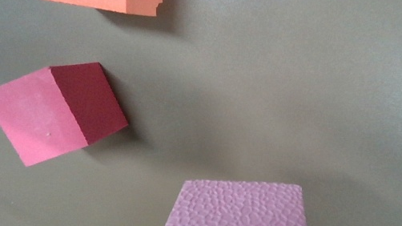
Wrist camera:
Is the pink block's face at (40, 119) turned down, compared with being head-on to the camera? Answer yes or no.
Yes.
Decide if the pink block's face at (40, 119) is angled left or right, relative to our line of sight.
Left.
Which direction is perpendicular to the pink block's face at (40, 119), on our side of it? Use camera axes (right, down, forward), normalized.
x=-0.27, y=0.21, z=-0.94
